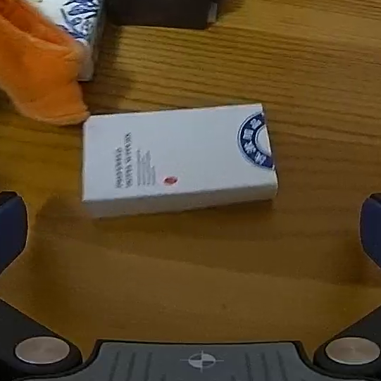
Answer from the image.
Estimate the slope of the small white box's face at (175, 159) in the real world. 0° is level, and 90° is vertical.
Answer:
1 degree
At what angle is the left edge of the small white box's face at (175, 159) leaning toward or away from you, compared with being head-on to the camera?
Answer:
away by 3 degrees
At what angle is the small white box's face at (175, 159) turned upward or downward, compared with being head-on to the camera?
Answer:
up by 28 degrees
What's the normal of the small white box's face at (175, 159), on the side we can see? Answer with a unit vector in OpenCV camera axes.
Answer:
[-0.03, -0.41, -0.91]
